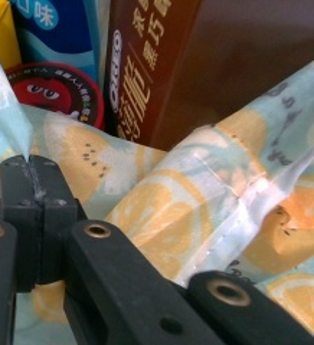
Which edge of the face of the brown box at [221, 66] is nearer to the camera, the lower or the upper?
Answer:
The upper edge
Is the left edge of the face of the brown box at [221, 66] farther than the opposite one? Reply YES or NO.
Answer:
NO
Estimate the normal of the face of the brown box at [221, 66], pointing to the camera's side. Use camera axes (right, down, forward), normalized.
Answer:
x=0.36, y=0.78, z=-0.51
